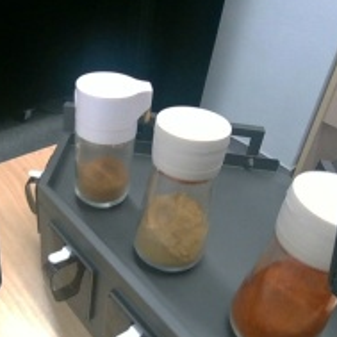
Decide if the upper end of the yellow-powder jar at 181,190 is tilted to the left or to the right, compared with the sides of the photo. right
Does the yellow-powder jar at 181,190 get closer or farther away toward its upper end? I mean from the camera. closer
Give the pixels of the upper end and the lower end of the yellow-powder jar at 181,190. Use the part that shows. 196,107 and 166,271
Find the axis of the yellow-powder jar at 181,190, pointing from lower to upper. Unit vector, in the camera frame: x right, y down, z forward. x=0.13, y=-0.85, z=-0.52
